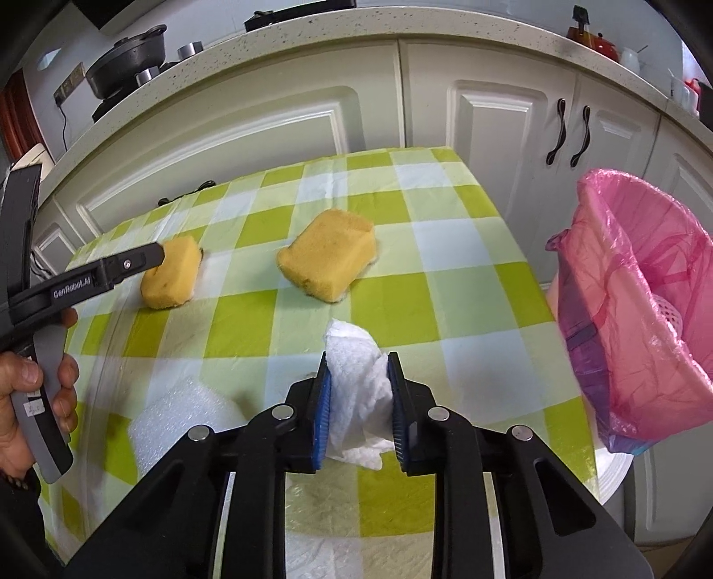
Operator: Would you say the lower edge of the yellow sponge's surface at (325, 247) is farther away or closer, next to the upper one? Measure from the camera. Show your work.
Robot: Normal (right, down, forward): (-0.10, -0.57, -0.82)
Result: closer
